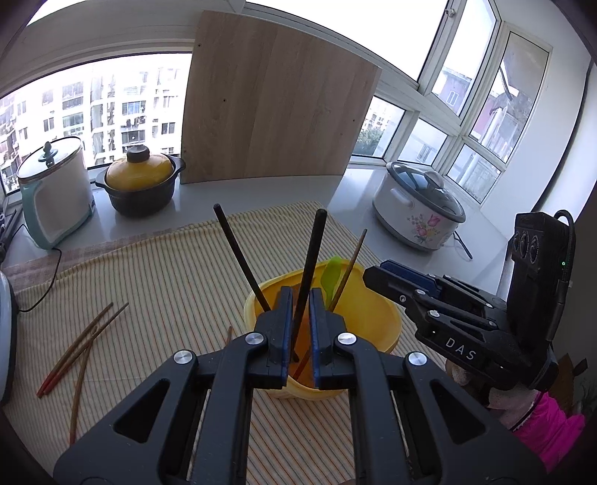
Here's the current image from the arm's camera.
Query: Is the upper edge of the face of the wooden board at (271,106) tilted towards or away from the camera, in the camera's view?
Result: Towards the camera
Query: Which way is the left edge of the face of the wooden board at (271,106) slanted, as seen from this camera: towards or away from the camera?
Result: Towards the camera
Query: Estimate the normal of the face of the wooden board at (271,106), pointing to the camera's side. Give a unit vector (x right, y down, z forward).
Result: x=0.53, y=0.64, z=-0.55
